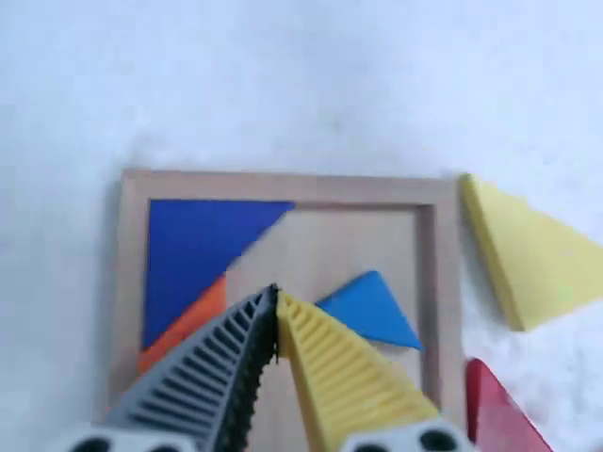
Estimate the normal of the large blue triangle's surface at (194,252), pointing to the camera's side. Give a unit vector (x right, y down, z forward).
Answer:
(0.22, -0.14, -0.97)
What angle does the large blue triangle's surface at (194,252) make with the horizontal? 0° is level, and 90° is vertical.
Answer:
1 deg
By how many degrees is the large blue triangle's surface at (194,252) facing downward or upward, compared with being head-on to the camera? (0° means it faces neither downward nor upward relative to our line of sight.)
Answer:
Upward by 5 deg
